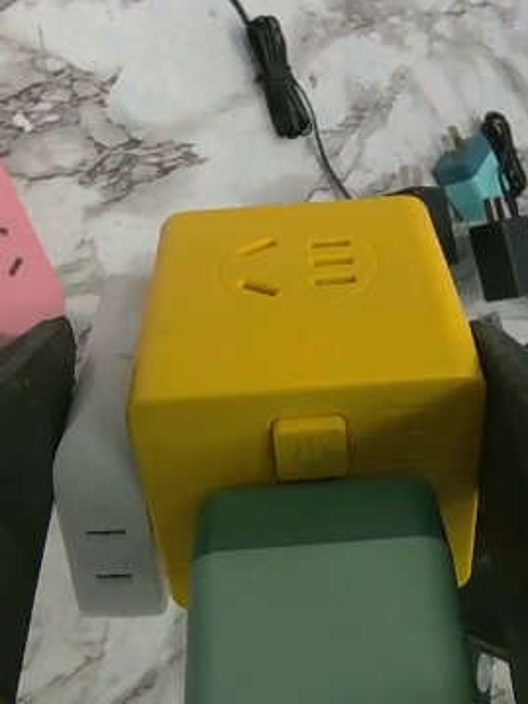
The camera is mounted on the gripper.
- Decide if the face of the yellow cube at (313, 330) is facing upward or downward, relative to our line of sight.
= Up.
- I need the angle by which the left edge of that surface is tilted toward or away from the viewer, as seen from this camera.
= 1 degree away.
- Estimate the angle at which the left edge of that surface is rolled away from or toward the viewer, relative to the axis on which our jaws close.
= 1 degree away.
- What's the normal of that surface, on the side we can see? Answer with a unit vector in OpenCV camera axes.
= x=-0.06, y=-0.70, z=-0.71
